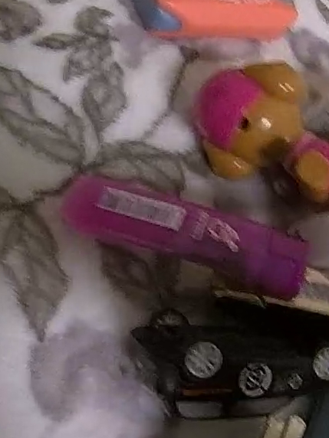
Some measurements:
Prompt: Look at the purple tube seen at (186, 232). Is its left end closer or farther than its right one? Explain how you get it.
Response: Ends: left (62, 197); right (307, 274)
Axis, right to left (right, down, forward): [-0.94, -0.28, 0.22]
Result: Farther.

